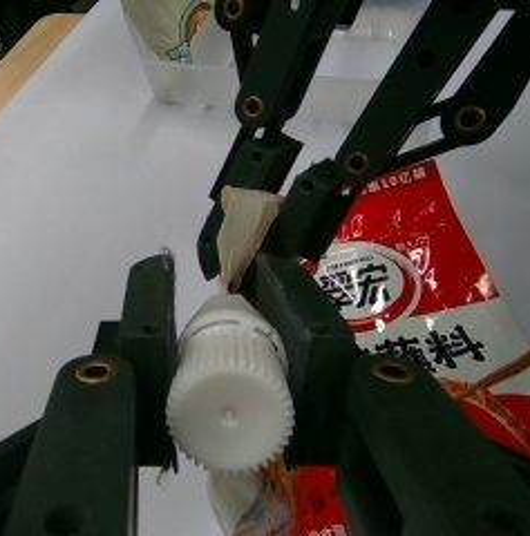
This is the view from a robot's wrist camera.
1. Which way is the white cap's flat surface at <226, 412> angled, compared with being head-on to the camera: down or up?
Down
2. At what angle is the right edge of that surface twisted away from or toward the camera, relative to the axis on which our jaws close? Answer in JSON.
{"direction": "toward", "degrees": 5}
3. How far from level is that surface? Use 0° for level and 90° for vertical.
45 degrees
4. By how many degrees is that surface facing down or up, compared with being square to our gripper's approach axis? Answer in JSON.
{"direction": "up", "degrees": 6}
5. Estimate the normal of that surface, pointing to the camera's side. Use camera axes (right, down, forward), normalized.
[0.12, 0.19, -0.97]
